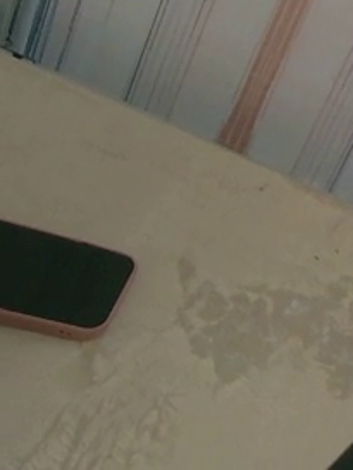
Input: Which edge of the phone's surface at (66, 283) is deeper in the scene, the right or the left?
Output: Right
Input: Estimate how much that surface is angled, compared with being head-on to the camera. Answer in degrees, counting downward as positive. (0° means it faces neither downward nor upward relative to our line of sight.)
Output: -40
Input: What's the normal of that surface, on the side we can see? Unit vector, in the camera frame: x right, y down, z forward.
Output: x=0.25, y=-0.67, z=-0.70
